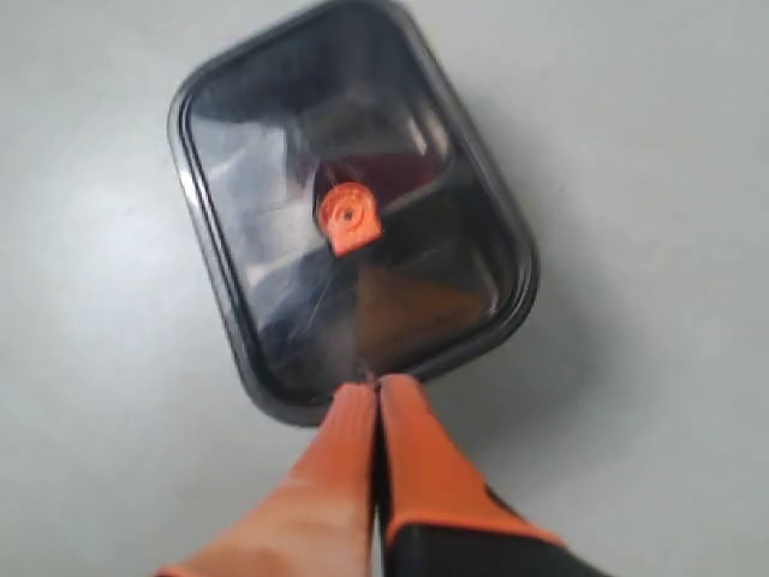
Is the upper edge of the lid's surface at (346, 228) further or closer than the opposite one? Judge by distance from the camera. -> Further.
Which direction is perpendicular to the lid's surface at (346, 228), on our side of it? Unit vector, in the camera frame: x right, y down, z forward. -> (-0.16, -0.30, -0.94)
